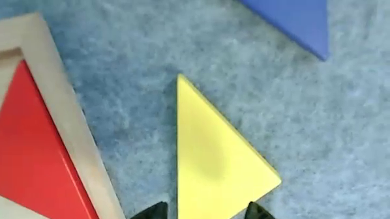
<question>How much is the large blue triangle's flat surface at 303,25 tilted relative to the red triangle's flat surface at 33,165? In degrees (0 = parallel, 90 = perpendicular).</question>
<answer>1°.</answer>
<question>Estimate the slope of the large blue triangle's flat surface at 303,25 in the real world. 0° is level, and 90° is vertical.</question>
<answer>1°.</answer>
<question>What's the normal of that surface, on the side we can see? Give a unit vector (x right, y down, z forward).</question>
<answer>x=-0.03, y=0.32, z=-0.95</answer>
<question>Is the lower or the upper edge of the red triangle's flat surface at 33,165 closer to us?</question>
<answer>Upper.</answer>
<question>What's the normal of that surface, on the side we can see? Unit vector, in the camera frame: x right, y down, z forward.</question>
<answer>x=-0.01, y=0.33, z=-0.94</answer>
